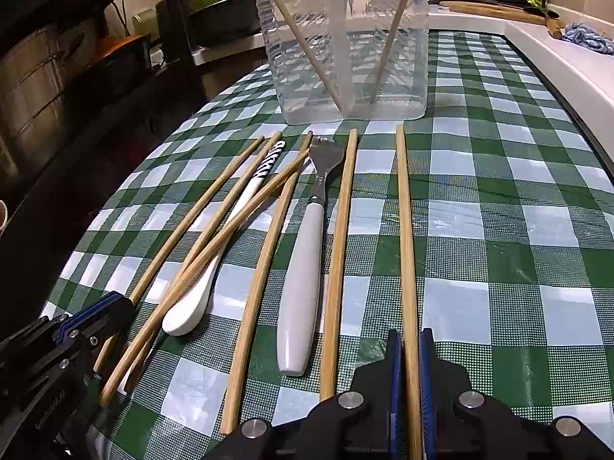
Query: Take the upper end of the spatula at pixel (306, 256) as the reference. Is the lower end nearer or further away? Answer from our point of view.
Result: Nearer
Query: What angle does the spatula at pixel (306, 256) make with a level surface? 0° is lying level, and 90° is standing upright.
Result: 1 degree
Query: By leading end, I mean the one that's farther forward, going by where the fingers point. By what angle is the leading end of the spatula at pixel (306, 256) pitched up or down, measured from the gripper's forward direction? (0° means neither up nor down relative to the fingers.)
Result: 36 degrees up
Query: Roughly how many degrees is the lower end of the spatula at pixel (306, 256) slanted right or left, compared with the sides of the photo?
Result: 9 degrees left
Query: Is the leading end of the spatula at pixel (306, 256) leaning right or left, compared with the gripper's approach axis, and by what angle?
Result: 6 degrees left
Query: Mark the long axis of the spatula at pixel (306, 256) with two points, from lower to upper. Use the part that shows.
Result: (292, 375) and (330, 139)
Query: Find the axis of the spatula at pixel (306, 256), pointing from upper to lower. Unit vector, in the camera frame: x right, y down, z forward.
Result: [-0.13, 0.69, -0.71]
